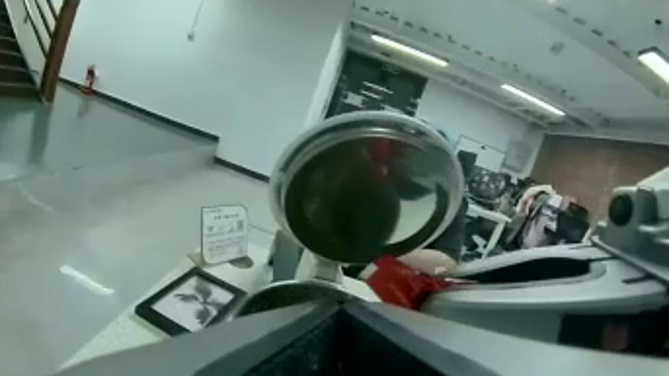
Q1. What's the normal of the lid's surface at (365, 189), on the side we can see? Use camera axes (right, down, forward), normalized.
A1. x=-0.03, y=0.57, z=-0.82

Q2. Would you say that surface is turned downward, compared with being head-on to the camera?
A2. Yes.

